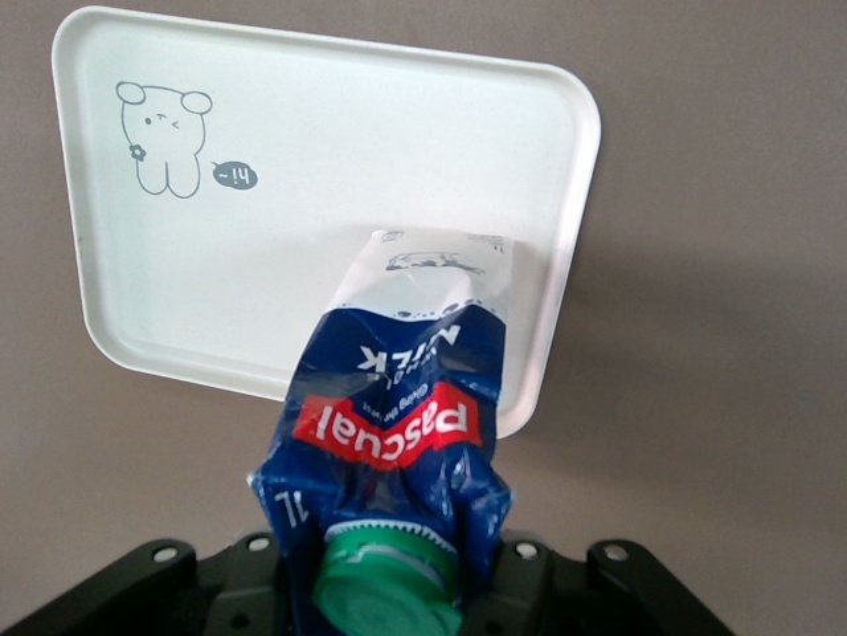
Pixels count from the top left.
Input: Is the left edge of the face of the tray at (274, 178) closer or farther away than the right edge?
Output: Farther away.
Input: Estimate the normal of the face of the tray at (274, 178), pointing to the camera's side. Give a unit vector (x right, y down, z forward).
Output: (-0.17, 0.33, -0.93)
